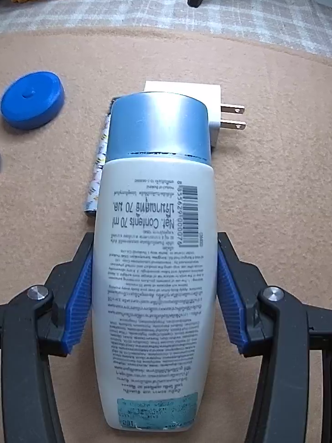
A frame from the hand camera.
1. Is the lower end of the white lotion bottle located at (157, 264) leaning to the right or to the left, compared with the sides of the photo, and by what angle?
2° to the left.
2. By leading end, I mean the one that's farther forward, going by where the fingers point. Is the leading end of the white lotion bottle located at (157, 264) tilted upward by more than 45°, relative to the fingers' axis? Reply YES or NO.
YES
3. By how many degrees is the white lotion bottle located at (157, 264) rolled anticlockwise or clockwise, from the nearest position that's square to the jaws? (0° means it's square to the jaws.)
2° clockwise.
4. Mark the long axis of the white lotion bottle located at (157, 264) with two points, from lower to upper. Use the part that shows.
(152, 432) and (162, 91)
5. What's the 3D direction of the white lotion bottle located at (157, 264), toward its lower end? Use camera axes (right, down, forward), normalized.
[-0.02, 0.99, -0.11]
